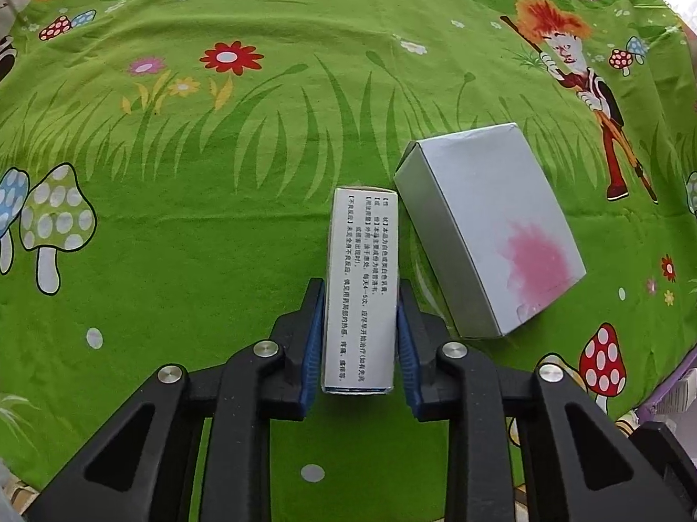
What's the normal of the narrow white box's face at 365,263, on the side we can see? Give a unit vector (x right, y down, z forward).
[0.06, -0.24, -0.97]

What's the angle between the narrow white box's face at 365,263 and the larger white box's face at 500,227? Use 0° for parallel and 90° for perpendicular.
8°.

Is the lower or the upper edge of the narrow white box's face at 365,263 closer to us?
Lower.

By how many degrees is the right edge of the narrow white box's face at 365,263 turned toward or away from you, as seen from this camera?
Away by 7°.

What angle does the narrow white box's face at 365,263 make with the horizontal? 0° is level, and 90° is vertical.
7°.

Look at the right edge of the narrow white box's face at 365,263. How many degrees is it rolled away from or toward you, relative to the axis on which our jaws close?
Away by 4°.

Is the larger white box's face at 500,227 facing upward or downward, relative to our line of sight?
Up.

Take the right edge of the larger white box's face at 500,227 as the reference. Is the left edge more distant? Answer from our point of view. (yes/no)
No.

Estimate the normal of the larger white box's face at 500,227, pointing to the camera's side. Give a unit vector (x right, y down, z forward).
[0.19, -0.22, -0.96]

